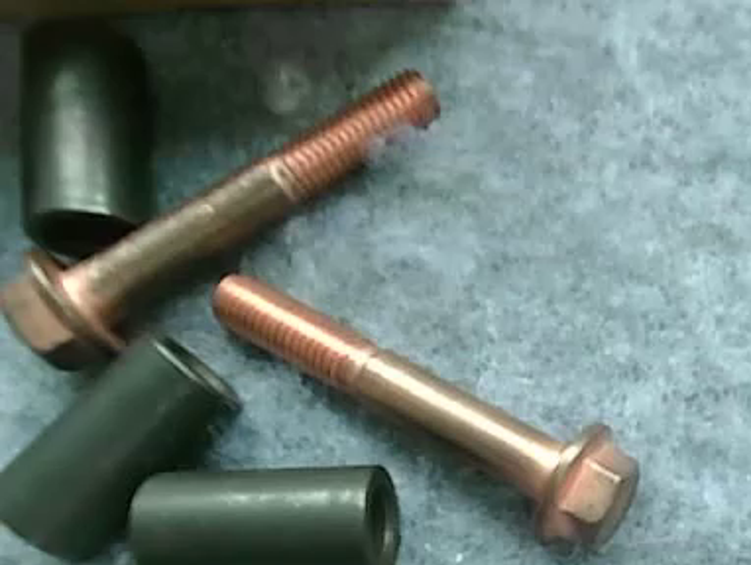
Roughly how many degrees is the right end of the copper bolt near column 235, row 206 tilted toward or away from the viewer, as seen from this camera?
Away by 2°
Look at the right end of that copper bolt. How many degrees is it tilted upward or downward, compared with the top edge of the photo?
Up by 31°
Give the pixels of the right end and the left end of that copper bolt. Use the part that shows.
column 431, row 88 and column 21, row 338
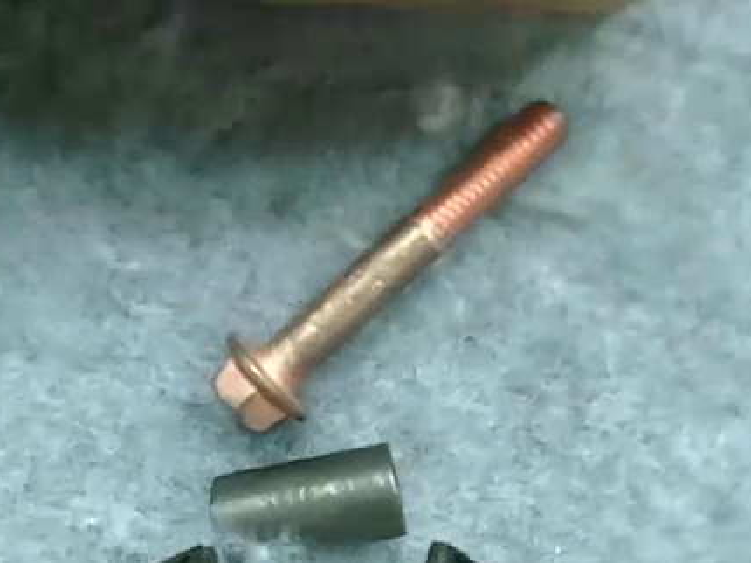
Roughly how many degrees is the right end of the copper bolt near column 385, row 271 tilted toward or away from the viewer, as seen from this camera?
Away by 6°
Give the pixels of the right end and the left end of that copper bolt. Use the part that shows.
column 559, row 110 and column 232, row 412
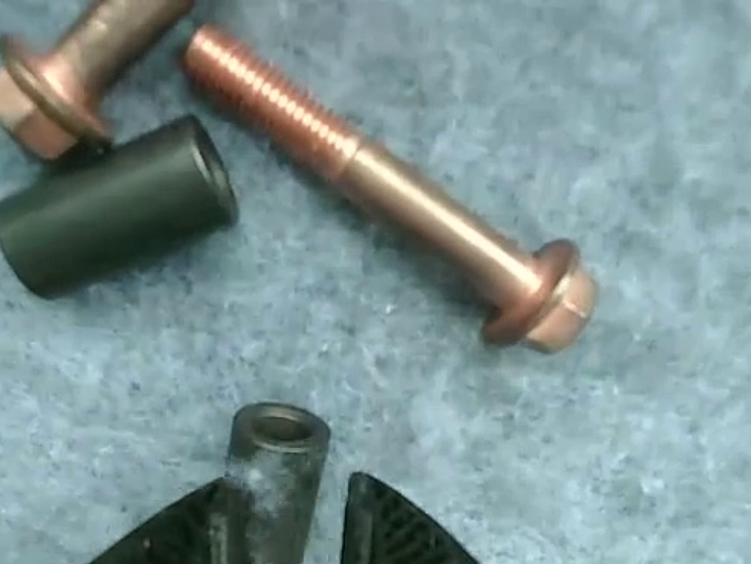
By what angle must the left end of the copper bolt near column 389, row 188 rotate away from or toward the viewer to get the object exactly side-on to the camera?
Turn it away from the viewer by 5°
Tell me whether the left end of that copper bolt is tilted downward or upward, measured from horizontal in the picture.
Up
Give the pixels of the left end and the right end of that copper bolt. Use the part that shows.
column 190, row 41 and column 583, row 329
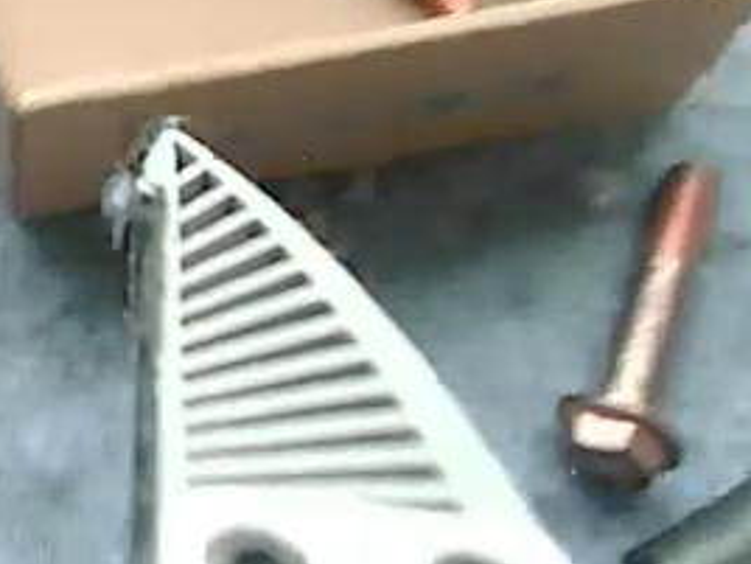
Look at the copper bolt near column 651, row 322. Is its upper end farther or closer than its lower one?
Farther
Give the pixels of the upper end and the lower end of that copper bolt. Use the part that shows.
column 694, row 163 and column 606, row 483
